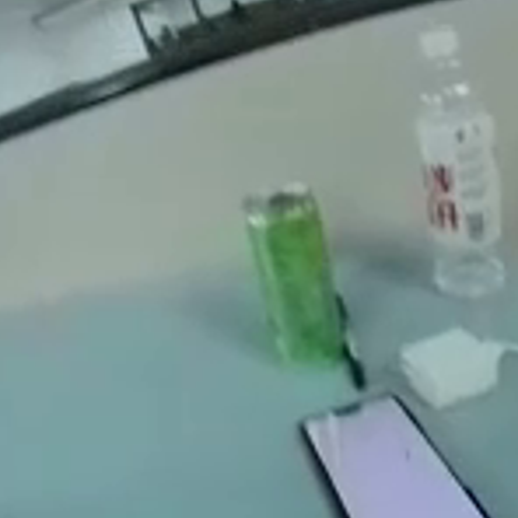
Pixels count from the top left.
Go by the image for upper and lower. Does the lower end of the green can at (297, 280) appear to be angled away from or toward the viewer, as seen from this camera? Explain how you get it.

Ends: lower (317, 369); upper (274, 192)
Axis, upper to lower (right, down, forward): (0.25, 0.89, 0.39)
Result: away from the viewer

